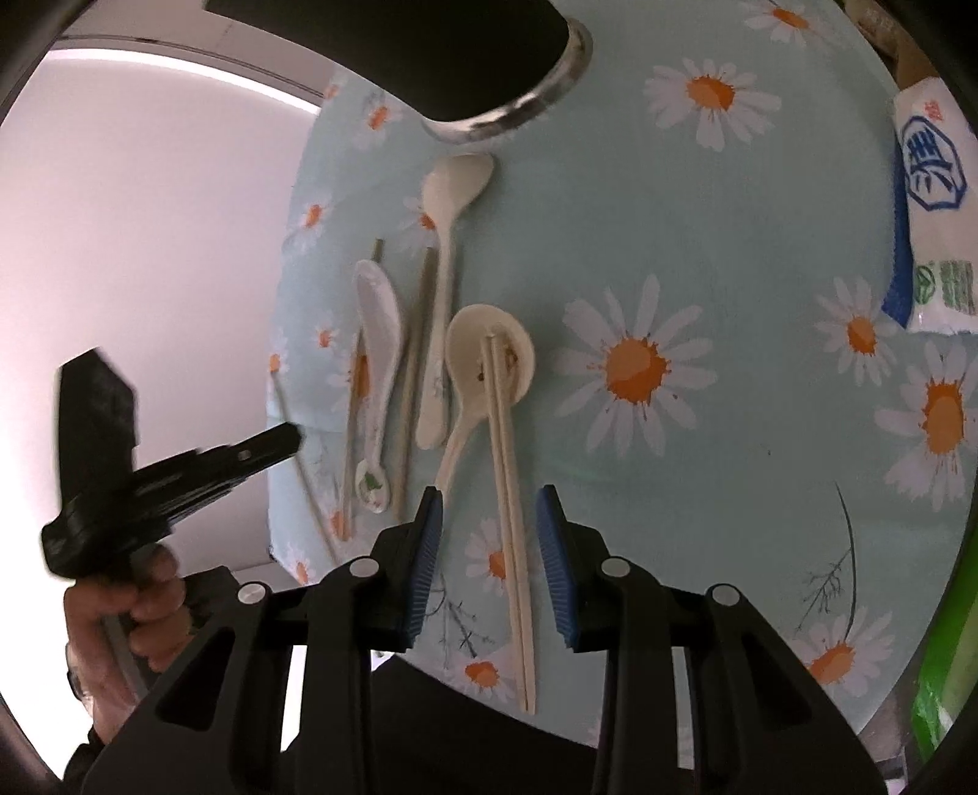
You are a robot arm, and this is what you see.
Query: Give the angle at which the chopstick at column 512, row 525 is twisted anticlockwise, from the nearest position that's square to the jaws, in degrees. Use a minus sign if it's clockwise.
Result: 7
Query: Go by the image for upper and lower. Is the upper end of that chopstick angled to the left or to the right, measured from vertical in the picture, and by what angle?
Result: 6 degrees to the left.
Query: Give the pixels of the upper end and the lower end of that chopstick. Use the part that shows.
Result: column 490, row 332 and column 530, row 714
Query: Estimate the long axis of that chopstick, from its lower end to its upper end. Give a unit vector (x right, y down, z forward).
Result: [-0.11, -0.99, 0.01]
